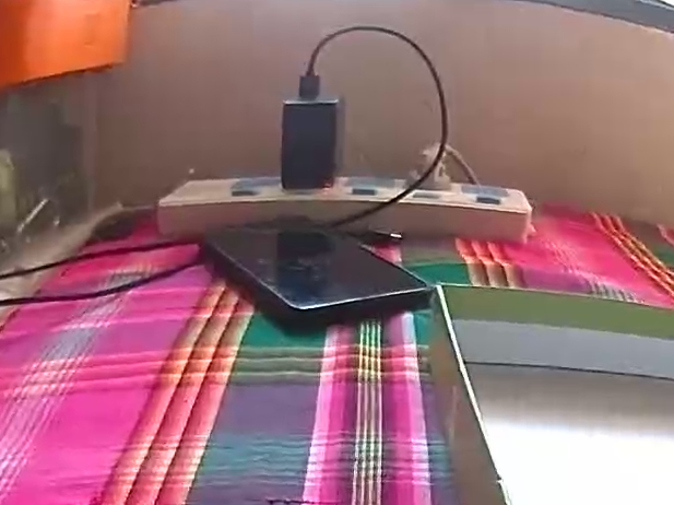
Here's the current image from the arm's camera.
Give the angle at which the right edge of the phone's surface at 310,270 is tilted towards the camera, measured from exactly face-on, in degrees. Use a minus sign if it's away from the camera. 0
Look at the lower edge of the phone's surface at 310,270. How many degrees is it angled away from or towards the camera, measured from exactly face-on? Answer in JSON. {"direction": "towards", "degrees": 70}
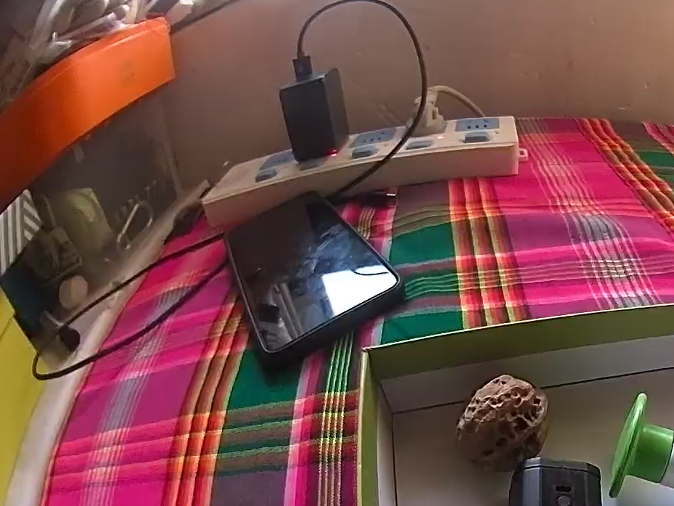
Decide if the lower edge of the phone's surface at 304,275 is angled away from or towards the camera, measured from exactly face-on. towards
